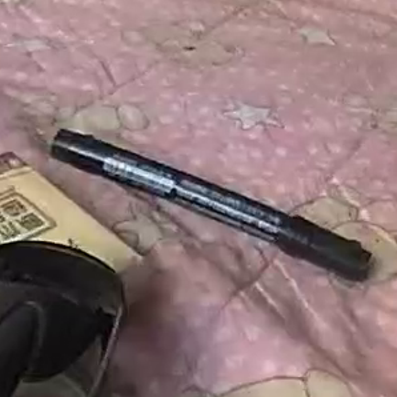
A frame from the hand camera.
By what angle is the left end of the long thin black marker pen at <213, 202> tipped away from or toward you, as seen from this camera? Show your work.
Ends: left <50, 141>; right <373, 271>
Axis, right to left (right, down, forward): x=-0.92, y=-0.36, z=0.12
Result: 6 degrees away

